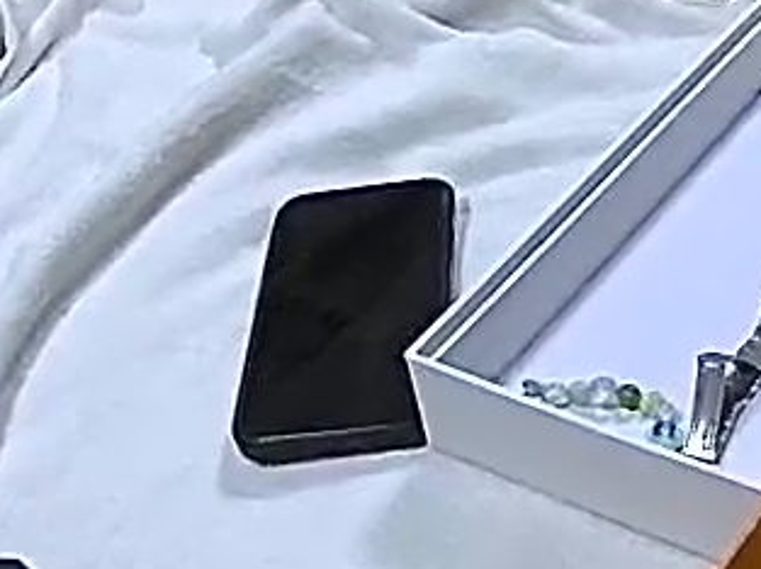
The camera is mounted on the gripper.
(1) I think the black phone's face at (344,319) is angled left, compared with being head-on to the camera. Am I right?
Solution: Yes.
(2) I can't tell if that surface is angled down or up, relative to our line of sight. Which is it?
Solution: Up.
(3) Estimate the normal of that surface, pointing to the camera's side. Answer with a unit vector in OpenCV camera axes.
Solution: [-0.18, -0.77, -0.61]
